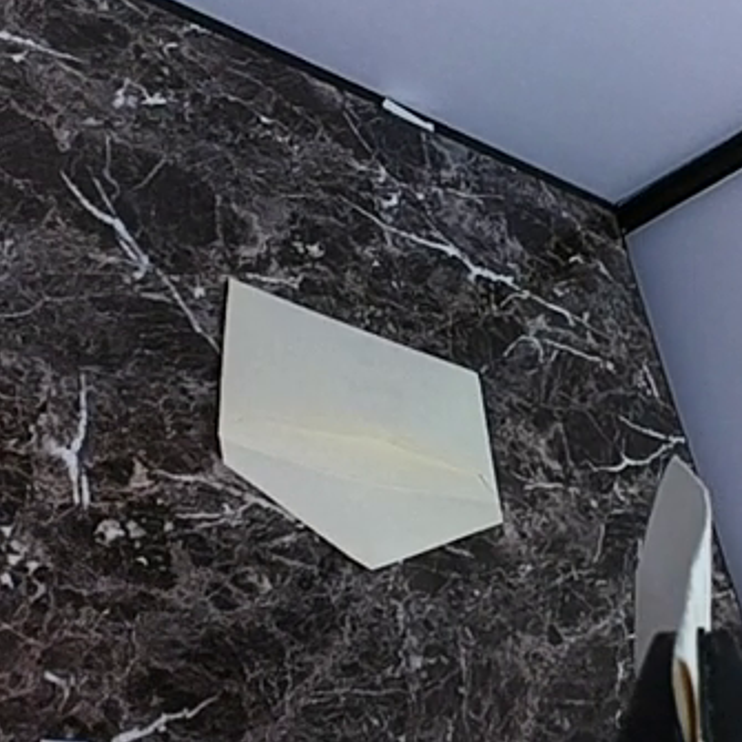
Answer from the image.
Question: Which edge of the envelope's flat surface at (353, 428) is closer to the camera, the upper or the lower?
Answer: Lower

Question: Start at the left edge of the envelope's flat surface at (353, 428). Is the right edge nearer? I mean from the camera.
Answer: No

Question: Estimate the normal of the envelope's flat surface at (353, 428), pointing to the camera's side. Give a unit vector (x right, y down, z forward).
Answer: x=0.55, y=-0.41, z=-0.73

